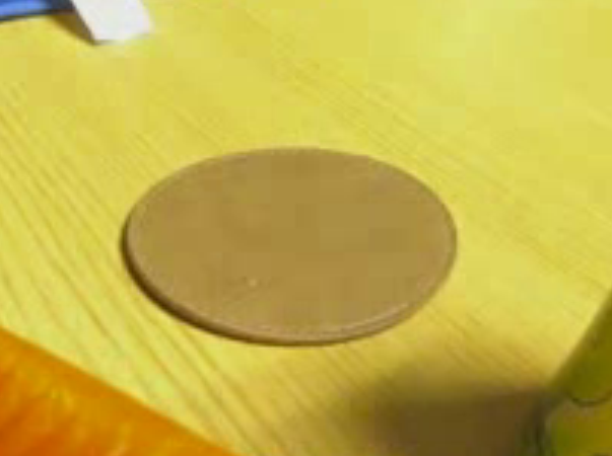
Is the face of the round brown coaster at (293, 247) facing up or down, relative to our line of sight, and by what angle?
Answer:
up by 51 degrees
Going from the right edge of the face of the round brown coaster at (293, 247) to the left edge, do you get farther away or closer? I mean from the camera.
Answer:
closer
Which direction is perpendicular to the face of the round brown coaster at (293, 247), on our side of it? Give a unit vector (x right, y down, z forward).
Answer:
x=0.12, y=-0.79, z=-0.61
